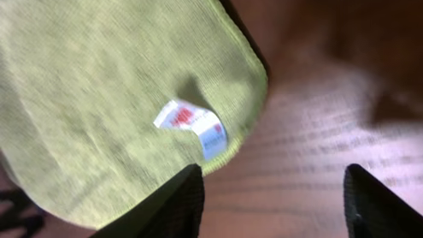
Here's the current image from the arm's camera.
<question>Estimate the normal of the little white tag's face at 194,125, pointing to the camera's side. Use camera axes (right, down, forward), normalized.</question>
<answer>[-0.57, 0.43, -0.70]</answer>
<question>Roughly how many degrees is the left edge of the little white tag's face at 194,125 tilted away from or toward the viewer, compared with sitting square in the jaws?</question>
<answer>away from the viewer by 24°</answer>
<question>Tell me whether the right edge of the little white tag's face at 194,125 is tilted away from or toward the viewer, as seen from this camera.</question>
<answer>toward the viewer</answer>
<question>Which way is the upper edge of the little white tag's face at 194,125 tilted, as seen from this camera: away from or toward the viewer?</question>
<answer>toward the viewer</answer>
